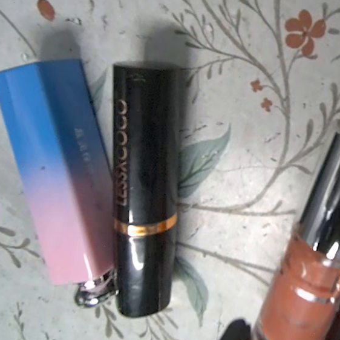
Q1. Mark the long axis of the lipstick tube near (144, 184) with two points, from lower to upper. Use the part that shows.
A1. (144, 316) and (144, 61)

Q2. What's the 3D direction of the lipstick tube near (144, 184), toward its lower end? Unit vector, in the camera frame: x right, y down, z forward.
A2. (0.01, 0.95, 0.31)

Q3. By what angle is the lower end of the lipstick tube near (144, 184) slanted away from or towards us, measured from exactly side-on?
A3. 21 deg away

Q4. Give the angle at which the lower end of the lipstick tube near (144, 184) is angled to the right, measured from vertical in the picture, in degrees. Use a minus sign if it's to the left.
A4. 0

